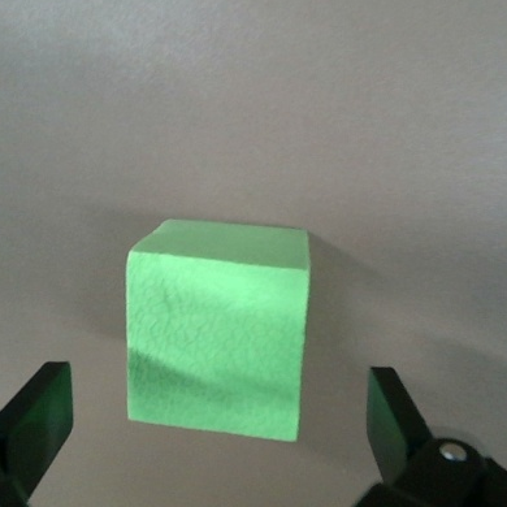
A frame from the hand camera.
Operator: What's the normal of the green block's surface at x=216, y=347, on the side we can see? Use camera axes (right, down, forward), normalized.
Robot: (-0.11, 0.25, -0.96)
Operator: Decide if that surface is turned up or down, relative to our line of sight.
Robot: Down.
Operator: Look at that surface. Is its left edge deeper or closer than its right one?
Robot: Deeper.
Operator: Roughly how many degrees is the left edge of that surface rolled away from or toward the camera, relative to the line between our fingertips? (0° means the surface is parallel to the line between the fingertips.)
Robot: 6 degrees away.
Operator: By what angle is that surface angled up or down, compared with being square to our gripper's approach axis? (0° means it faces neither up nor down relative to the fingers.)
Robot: 4 degrees down.
